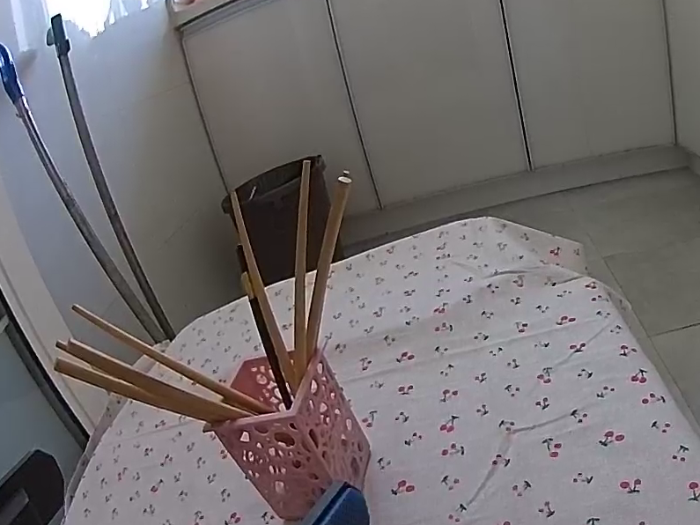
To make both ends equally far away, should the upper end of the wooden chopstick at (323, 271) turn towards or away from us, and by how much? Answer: turn it 32° away from us
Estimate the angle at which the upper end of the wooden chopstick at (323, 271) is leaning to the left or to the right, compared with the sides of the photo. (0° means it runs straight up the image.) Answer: 11° right
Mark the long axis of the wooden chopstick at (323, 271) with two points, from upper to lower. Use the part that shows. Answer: (345, 174) and (307, 370)
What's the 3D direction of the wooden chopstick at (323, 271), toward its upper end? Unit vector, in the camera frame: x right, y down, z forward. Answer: x=0.20, y=-0.85, z=-0.49
